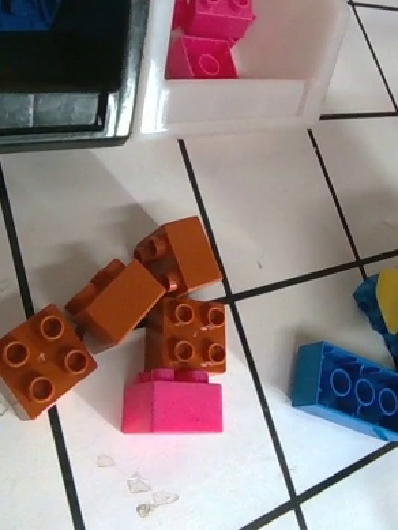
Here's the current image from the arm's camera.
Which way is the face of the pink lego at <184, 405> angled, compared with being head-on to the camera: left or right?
Right.
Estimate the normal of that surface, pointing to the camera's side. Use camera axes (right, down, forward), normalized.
x=0.46, y=-0.26, z=-0.85
